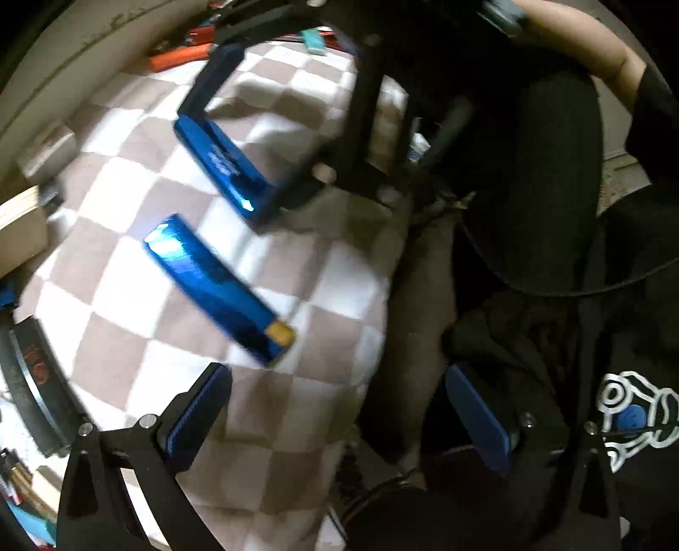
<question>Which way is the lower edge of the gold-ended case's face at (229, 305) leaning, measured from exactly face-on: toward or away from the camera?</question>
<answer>toward</answer>
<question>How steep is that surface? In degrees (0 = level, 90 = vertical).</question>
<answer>2°</answer>
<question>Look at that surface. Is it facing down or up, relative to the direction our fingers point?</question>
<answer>up</answer>
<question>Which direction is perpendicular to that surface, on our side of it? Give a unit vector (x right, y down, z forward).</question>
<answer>[0.44, -0.26, -0.86]</answer>
